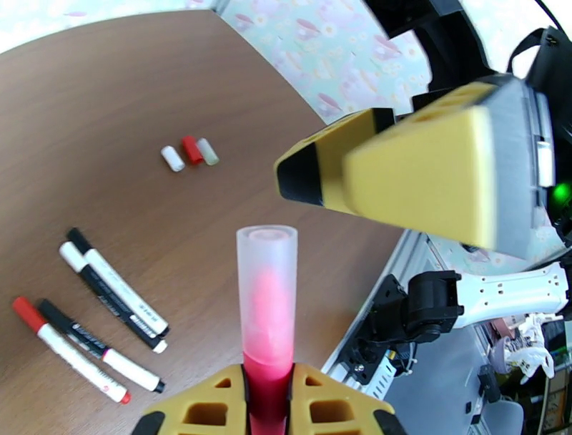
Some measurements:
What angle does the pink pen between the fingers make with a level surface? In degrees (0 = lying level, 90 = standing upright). 34°
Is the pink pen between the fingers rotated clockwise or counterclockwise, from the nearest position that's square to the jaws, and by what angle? 0°
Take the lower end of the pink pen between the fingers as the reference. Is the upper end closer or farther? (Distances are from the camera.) Closer
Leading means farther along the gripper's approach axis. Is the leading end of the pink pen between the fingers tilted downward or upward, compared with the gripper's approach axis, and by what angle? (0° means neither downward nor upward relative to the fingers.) 74° up
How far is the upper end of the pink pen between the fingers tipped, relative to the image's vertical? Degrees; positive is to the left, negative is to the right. 0
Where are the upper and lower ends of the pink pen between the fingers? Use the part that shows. <269, 225> and <268, 434>
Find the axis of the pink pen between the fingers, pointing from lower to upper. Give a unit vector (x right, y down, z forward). [0.02, -0.98, -0.18]
